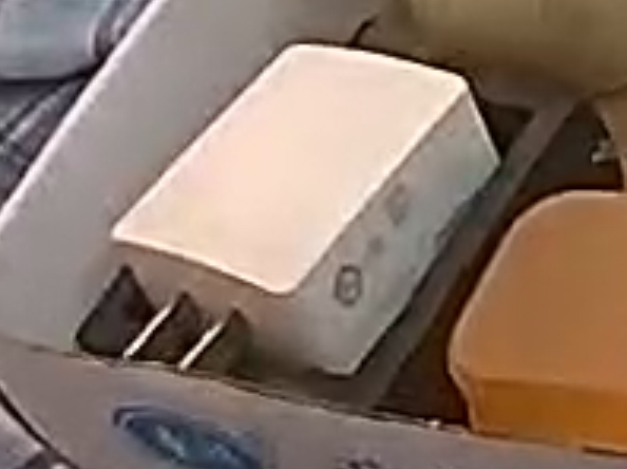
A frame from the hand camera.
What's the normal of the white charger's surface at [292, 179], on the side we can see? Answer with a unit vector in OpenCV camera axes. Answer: [-0.41, -0.72, -0.57]
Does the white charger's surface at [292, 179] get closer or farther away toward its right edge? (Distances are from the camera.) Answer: Closer.
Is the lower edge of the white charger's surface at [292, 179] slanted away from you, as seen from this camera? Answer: No.
